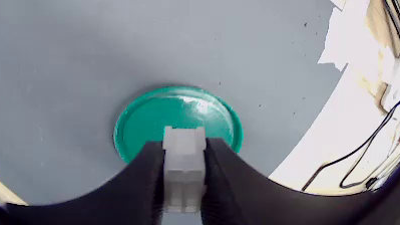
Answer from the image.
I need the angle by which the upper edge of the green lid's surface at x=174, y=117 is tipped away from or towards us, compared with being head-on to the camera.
Towards us by 21 degrees
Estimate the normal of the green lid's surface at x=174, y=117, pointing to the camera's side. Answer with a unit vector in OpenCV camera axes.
(0.10, 0.35, -0.93)
